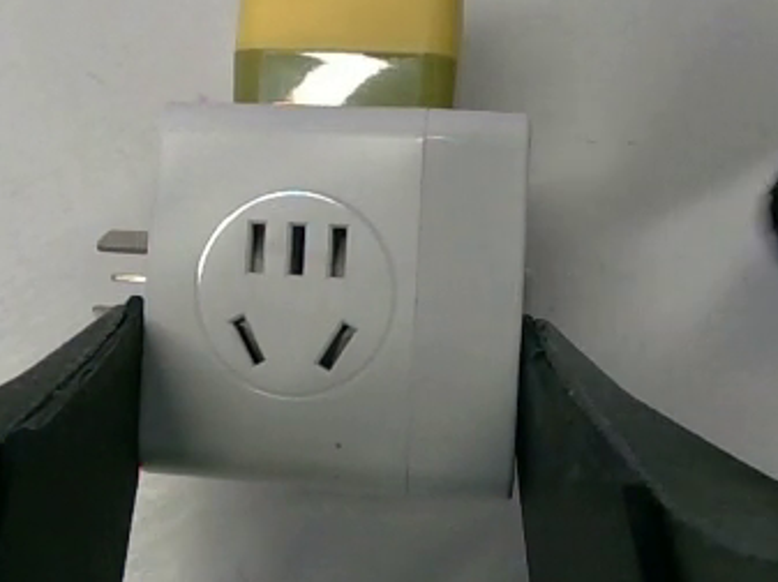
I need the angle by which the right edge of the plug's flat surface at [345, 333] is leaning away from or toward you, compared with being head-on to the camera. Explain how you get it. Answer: Normal (right, down, forward): x=-0.06, y=-0.06, z=-1.00
Result: 6 degrees toward me
